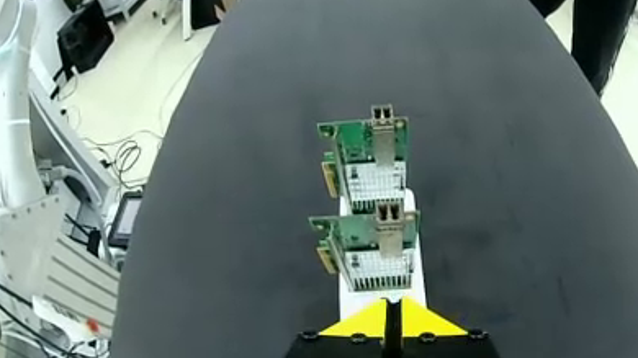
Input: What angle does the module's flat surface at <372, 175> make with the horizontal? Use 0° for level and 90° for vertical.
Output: 87°
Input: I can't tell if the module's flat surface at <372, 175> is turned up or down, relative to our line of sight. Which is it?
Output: down
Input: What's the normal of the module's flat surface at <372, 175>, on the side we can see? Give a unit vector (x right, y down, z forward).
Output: x=-0.12, y=0.79, z=-0.60
